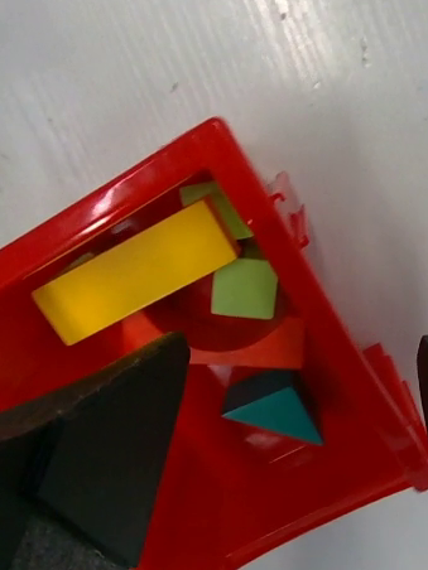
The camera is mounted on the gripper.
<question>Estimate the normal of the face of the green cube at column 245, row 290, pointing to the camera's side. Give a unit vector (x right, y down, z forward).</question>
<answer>x=-0.15, y=0.37, z=-0.92</answer>
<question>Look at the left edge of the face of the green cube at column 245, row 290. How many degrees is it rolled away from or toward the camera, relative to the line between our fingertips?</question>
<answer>toward by 3 degrees</answer>
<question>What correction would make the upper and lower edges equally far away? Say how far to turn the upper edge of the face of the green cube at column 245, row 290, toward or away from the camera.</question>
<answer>turn it away from the camera by 23 degrees</answer>
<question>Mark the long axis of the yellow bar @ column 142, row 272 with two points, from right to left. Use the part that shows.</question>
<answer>column 225, row 225 and column 49, row 323</answer>
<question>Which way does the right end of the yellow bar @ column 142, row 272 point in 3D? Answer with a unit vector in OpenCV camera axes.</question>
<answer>x=0.84, y=-0.46, z=-0.29</answer>
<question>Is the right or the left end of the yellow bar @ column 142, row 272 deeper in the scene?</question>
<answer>left</answer>
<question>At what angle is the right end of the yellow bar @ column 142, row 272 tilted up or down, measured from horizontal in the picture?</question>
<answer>up by 29 degrees</answer>
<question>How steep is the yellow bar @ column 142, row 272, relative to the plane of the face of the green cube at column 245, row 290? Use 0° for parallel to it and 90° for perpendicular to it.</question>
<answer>2 degrees</answer>
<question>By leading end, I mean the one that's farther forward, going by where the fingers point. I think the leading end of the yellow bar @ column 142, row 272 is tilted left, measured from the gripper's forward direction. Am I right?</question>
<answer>no</answer>
